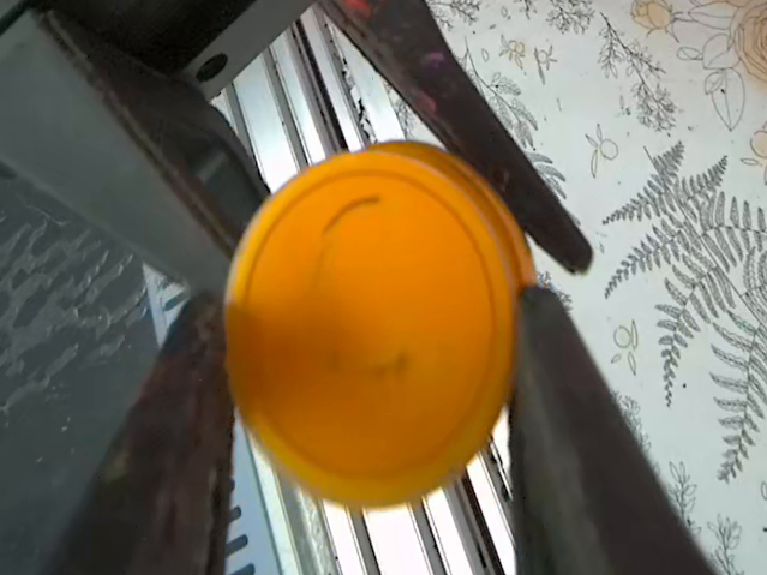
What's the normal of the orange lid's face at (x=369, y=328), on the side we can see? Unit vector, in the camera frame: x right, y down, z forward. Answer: x=-0.10, y=0.18, z=-0.98
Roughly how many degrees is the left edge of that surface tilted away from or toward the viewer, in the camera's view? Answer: 7 deg away from the viewer.
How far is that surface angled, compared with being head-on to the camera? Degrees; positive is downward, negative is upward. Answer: 13
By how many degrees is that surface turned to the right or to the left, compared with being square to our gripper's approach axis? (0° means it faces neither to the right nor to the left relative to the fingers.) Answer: 9 deg to the left.
